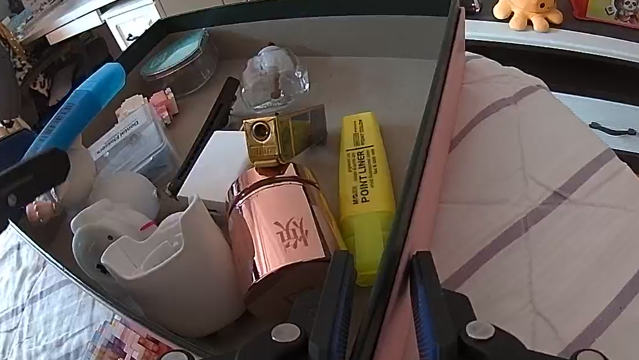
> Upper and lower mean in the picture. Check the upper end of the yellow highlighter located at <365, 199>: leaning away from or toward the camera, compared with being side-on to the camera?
Away
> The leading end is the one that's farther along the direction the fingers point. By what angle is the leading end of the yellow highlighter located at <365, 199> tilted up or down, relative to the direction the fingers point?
33 degrees up
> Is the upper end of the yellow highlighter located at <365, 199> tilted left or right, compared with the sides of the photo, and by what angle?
2 degrees left
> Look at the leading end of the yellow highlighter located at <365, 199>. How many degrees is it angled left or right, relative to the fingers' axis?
3 degrees left
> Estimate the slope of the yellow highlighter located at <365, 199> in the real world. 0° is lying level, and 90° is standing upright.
2 degrees
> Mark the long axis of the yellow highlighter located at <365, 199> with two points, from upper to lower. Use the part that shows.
<362, 112> and <368, 285>
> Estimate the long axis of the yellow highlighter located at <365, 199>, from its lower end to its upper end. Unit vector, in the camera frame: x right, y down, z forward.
x=0.06, y=-0.75, z=0.66
